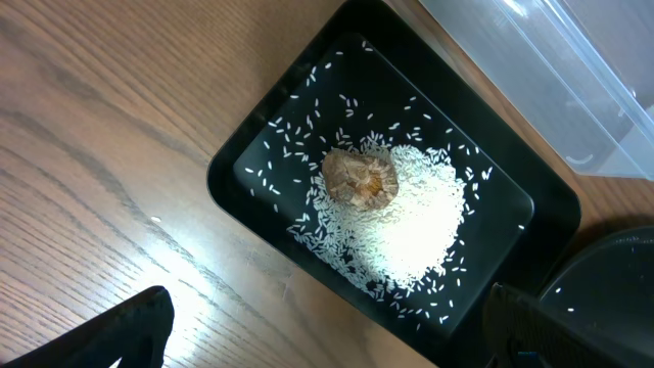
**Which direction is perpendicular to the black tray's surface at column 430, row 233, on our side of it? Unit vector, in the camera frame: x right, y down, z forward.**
[0.22, 0.04, -0.98]

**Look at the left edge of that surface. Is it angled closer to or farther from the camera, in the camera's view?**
closer

